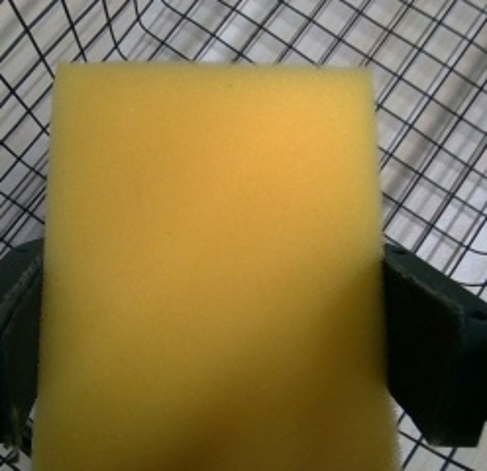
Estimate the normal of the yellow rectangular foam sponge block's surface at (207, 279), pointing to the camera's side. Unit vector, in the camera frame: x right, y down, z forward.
(0.20, -0.08, -0.98)
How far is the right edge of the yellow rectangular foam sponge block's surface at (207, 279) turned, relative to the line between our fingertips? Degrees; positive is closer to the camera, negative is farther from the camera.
-1
